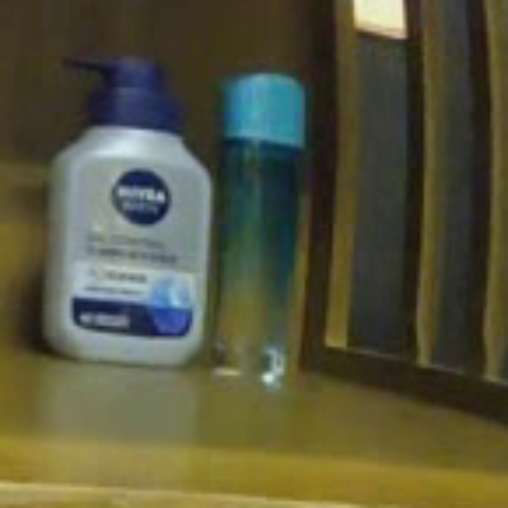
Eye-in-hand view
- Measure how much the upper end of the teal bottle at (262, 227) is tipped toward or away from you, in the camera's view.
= 2 degrees away from me.
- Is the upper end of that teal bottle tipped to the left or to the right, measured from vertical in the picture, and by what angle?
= 2 degrees to the right.
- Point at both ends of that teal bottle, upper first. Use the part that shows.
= (263, 73) and (252, 383)
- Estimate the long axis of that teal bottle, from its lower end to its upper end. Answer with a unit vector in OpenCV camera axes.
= (0.08, -1.00, 0.00)
